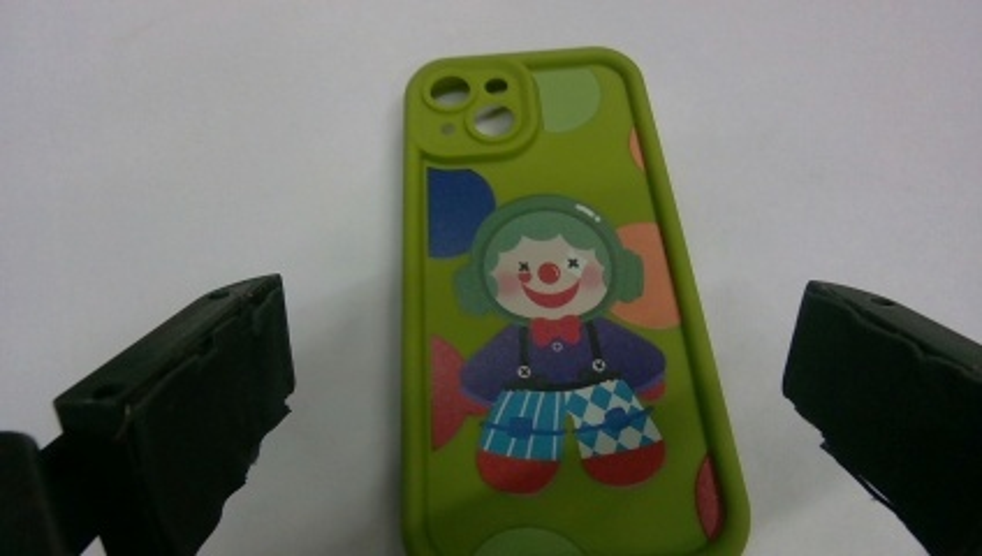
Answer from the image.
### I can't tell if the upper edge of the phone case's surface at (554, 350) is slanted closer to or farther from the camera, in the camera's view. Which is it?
farther from the camera

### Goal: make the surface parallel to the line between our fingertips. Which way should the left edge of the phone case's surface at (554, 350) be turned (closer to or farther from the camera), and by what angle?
turn it closer to the camera by 3 degrees

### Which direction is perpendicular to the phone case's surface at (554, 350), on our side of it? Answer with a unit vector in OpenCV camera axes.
(-0.05, -0.39, -0.92)

